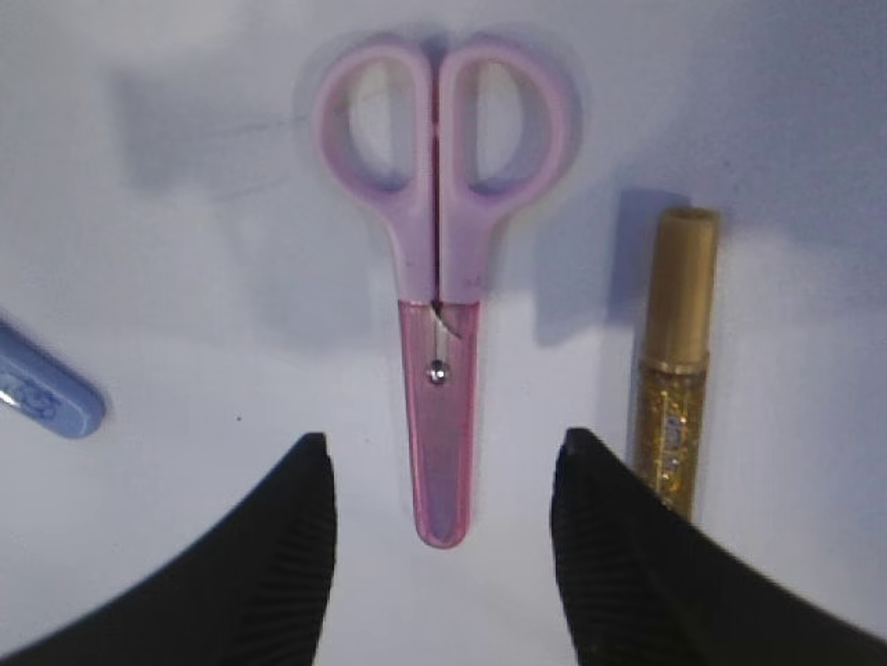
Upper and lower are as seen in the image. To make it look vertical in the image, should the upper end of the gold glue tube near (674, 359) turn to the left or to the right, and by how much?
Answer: Turn it 5° left
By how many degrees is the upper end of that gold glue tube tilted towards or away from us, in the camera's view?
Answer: 27° towards
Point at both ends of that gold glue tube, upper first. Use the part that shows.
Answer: (687, 207) and (662, 515)
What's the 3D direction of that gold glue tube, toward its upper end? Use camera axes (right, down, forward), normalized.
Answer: [-0.05, -0.91, -0.40]
